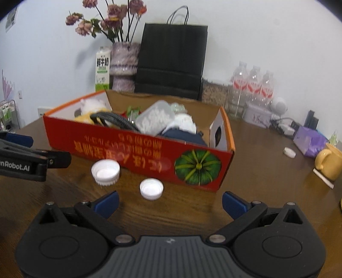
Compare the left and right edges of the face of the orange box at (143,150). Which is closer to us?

Right.

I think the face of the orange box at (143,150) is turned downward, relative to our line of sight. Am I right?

Yep.

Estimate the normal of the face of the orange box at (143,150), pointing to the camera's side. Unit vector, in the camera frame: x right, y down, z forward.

[-0.22, 0.47, -0.85]

